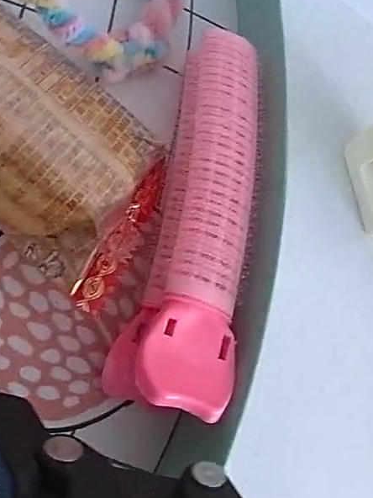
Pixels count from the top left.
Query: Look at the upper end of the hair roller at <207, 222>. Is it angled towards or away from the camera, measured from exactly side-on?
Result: away from the camera
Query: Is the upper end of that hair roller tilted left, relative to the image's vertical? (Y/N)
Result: N
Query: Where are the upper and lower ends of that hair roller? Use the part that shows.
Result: <221, 29> and <158, 410>
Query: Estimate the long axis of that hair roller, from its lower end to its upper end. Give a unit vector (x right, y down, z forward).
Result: x=0.20, y=-0.92, z=0.34
